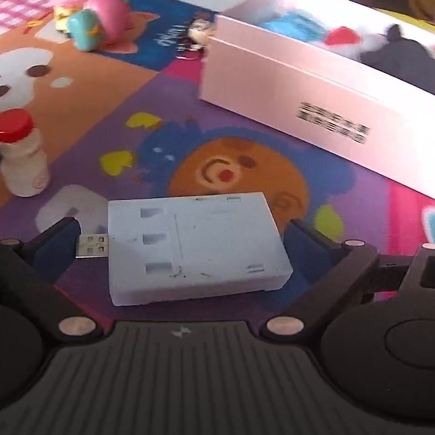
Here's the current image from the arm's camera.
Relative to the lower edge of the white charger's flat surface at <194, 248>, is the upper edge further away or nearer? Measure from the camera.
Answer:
Further away.
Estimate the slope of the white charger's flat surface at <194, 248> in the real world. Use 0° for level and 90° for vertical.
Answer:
2 deg.
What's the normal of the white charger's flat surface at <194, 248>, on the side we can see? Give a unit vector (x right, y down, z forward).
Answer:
x=0.12, y=-0.60, z=-0.79
